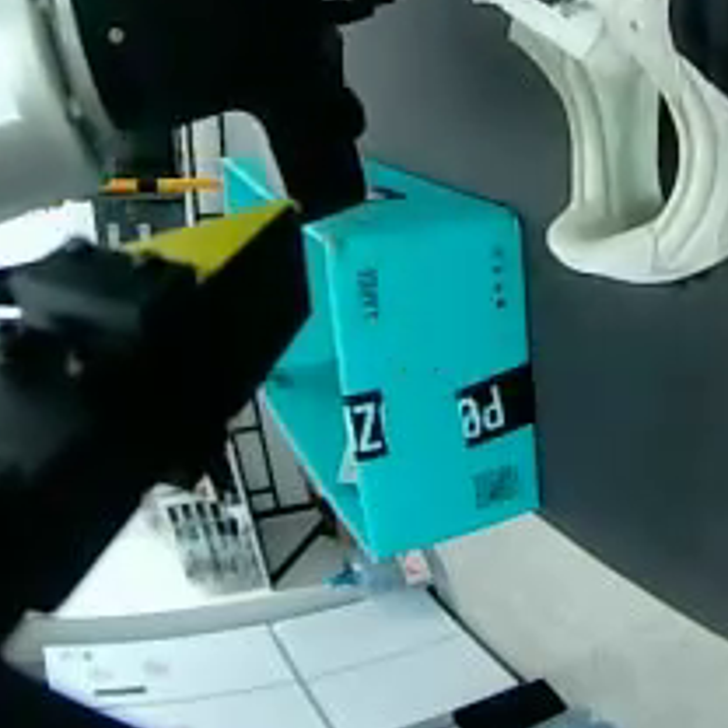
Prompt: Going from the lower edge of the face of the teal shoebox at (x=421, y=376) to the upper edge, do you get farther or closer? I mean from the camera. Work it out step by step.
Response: Normal (right, down, forward): x=0.37, y=0.35, z=-0.86
Result: Closer

